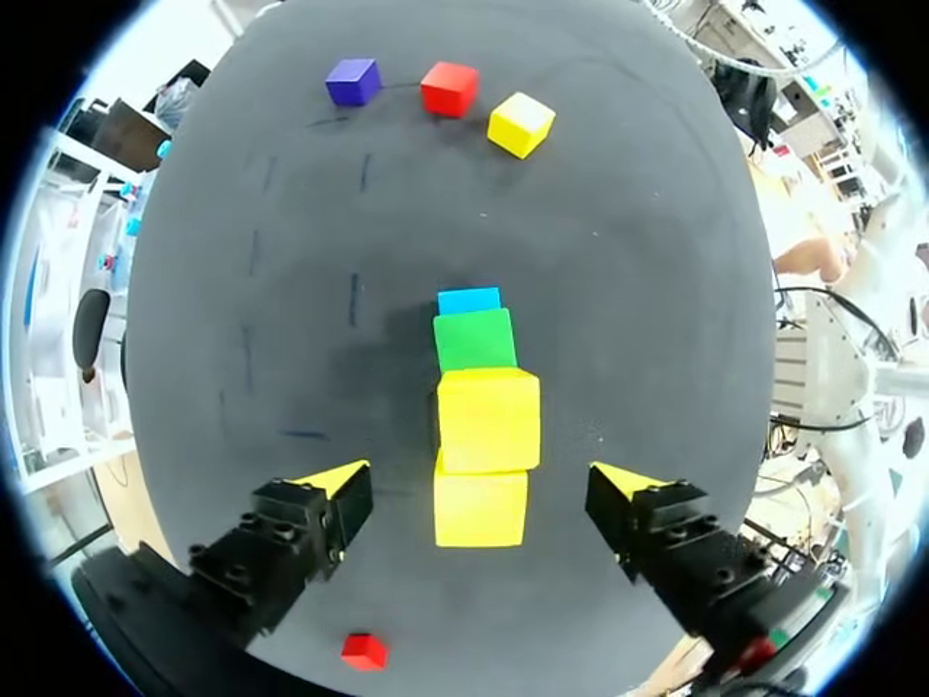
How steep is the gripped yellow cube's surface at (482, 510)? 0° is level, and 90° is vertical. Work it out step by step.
Normal (right, down, forward): [0.01, 0.03, -1.00]
Up: [0.02, 0.01, -1.00]
Result: 1°
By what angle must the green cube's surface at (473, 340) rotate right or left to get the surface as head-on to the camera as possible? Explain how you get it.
Normal (right, down, forward): [0.01, 0.03, -1.00]
Result: turn it left by 2°
